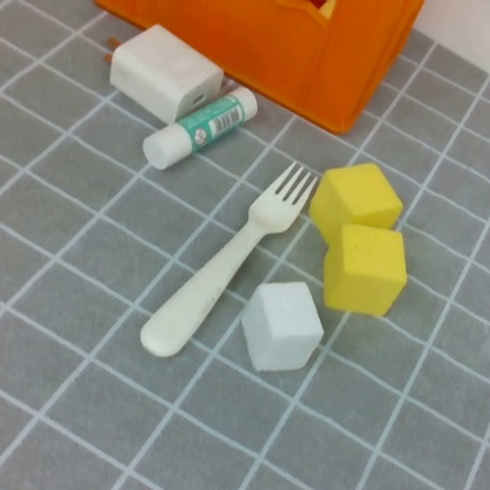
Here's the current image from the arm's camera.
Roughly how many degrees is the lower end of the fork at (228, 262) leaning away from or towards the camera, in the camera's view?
Towards by 41 deg.
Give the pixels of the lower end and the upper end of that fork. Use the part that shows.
(149, 352) and (307, 170)
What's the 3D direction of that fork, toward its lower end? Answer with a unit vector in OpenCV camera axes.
[-0.49, 0.56, -0.67]
